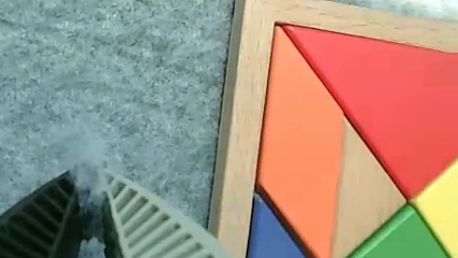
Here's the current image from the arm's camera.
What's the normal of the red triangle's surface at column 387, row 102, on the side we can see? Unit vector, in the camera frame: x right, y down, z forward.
[0.41, -0.01, -0.91]
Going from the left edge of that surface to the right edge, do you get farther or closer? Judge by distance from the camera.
Farther
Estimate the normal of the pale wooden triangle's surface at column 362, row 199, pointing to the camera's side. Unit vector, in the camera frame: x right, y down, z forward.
[0.41, 0.01, -0.91]
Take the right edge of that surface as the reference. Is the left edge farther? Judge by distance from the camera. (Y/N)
N
